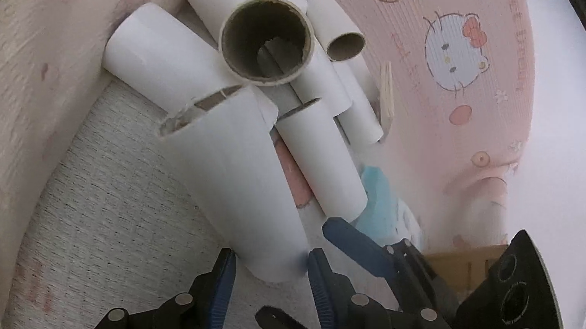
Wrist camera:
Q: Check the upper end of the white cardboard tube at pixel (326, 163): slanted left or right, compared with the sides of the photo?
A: Left.
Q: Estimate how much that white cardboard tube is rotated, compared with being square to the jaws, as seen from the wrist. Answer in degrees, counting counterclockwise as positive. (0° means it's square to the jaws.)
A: 30
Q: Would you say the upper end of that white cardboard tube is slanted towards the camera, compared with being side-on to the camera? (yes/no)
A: Yes.
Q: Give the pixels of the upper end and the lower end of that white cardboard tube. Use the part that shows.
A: (297, 107) and (353, 220)
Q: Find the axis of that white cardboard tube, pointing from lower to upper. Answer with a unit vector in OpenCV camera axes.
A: (-0.46, -0.84, -0.28)
